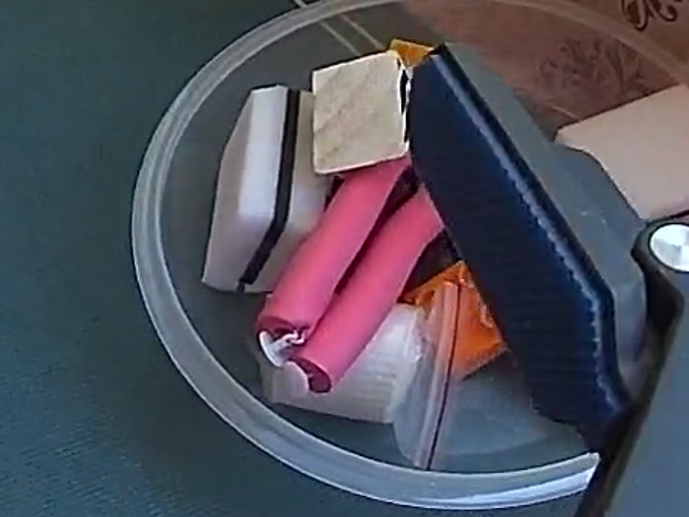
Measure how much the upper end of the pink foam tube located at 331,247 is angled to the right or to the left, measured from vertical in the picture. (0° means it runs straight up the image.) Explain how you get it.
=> Ends: upper 389,149; lower 270,342
Result: To the right by 32°
